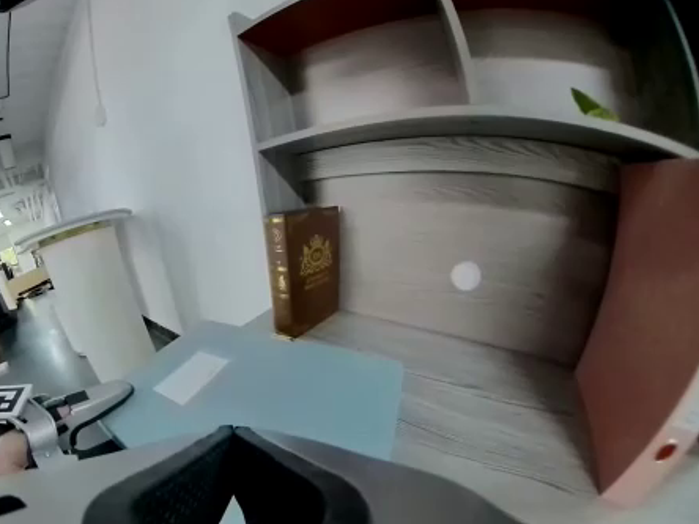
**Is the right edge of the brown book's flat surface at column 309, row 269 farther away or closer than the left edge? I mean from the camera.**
farther away

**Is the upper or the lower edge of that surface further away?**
the lower edge

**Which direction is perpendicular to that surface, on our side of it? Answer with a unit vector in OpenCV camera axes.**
x=0.87, y=0.14, z=-0.47

